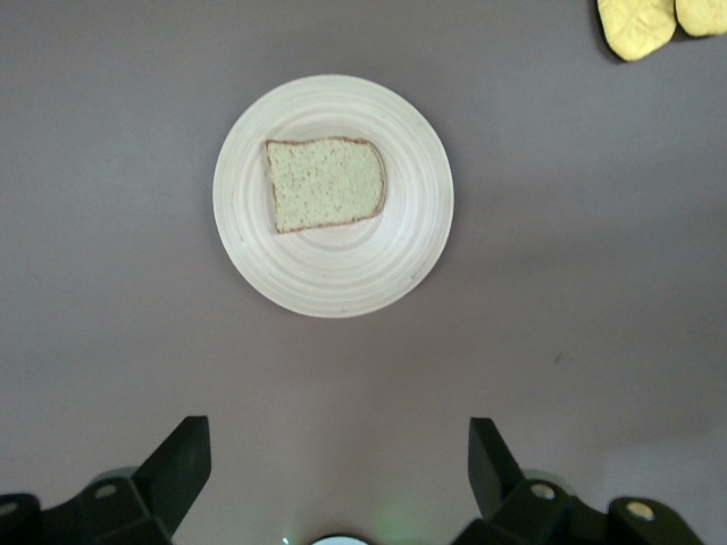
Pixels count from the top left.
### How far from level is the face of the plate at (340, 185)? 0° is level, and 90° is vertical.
2 degrees

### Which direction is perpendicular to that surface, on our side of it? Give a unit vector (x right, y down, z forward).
[0.02, 0.23, -0.97]

